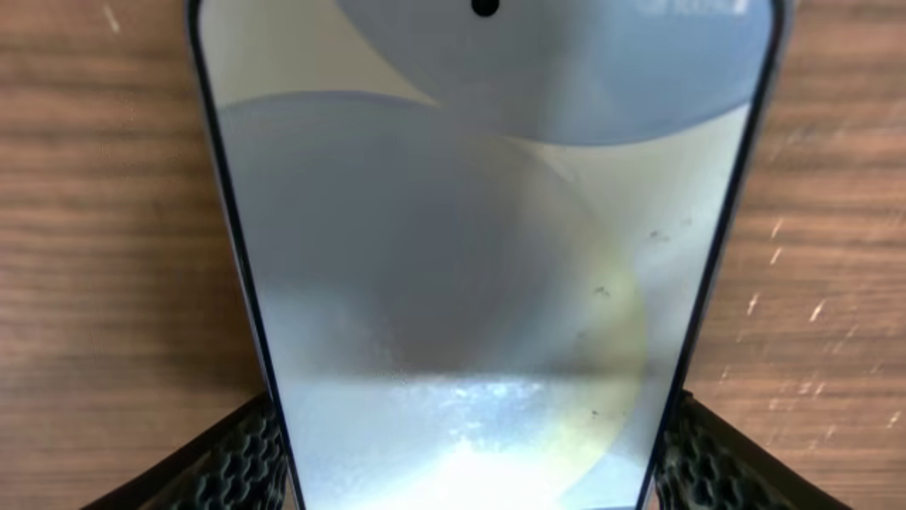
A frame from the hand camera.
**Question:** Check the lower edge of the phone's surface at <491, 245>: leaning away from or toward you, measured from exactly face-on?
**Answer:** away from me

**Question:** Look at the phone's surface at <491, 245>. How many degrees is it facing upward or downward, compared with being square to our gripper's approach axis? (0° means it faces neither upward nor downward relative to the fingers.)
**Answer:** downward by 2 degrees

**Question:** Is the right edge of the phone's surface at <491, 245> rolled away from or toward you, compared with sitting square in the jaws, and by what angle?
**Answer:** 0 degrees

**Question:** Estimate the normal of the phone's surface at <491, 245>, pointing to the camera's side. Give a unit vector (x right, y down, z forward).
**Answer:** [-0.01, 0.47, -0.88]

